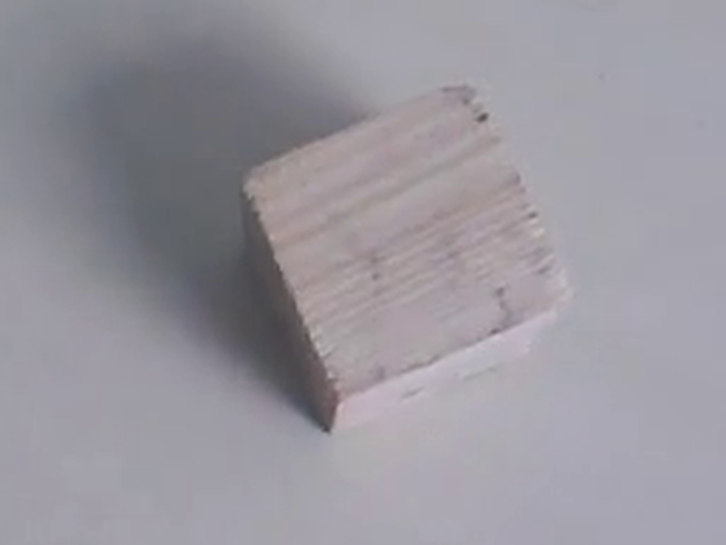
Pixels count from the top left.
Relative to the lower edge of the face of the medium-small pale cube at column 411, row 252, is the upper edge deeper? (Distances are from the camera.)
Yes.
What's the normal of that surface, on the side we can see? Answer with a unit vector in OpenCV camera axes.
(0.05, -0.27, -0.96)
